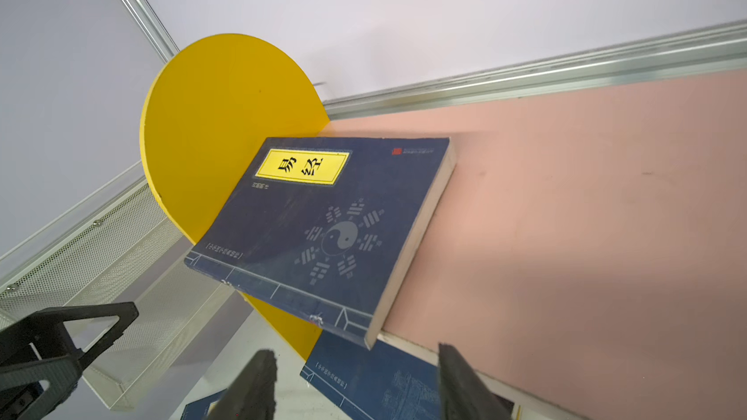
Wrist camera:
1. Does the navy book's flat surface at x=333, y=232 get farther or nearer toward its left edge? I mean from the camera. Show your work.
Normal (right, down, forward): [-0.40, -0.55, -0.73]
Result: Farther.
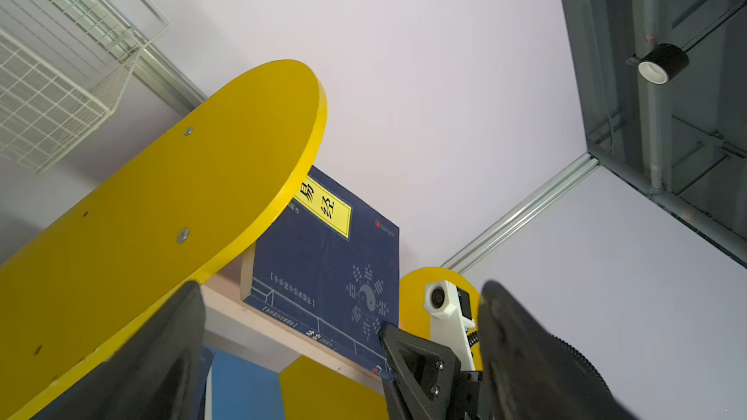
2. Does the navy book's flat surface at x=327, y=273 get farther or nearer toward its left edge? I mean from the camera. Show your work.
Normal (right, down, forward): [0.78, -0.32, -0.54]
Result: Nearer.
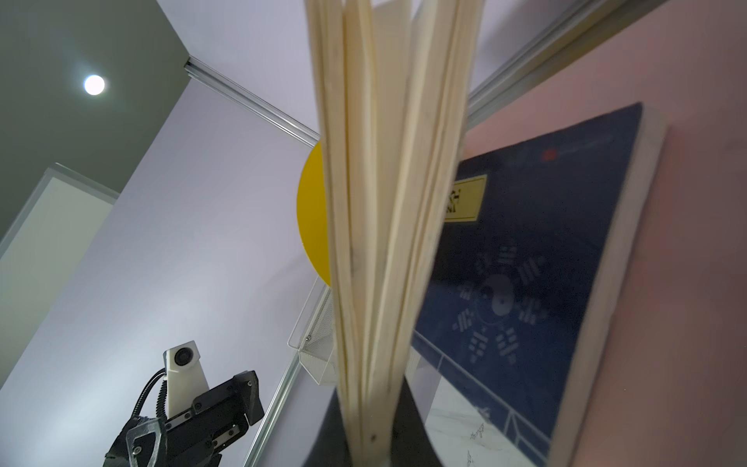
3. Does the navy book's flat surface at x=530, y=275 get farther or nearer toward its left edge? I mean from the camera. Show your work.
Normal (right, down, forward): [-0.88, -0.37, -0.29]
Result: Farther.
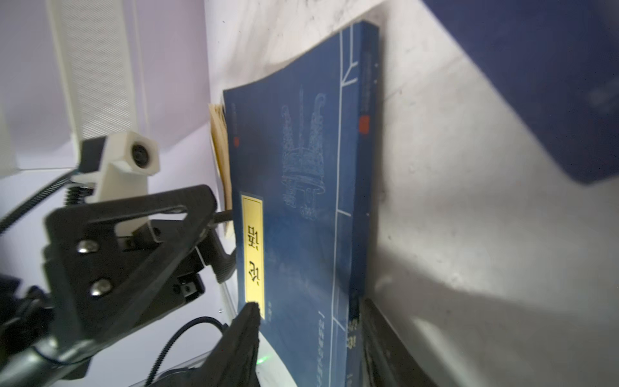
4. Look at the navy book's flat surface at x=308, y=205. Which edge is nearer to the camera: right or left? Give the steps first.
Normal (right, down, forward): [-0.76, 0.13, -0.64]
Result: The right edge.
